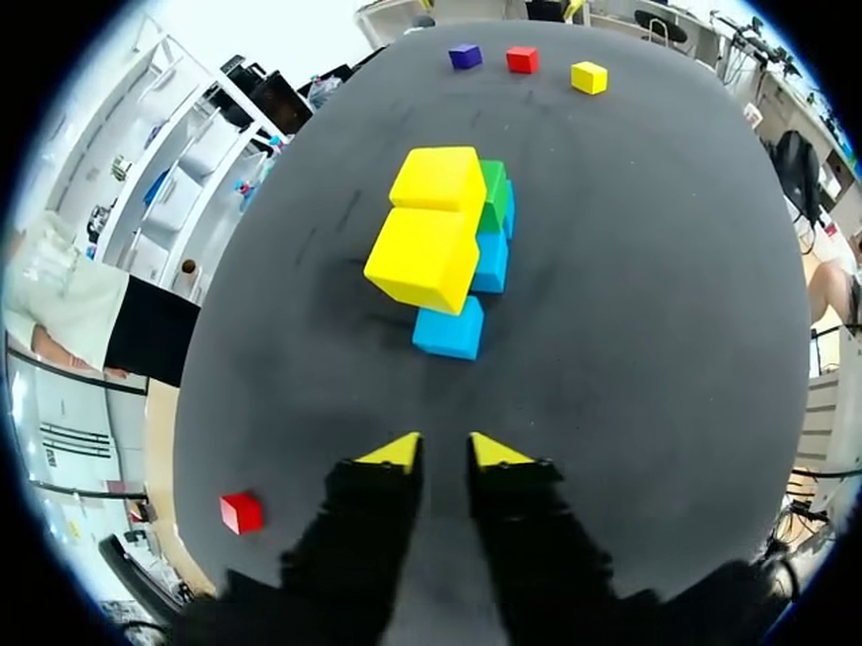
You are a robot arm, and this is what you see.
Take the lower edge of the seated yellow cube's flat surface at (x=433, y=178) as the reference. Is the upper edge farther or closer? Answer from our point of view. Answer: Farther.
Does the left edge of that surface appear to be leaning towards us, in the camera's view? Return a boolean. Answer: False
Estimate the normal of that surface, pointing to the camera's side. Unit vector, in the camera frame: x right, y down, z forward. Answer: x=-0.30, y=-0.25, z=-0.92
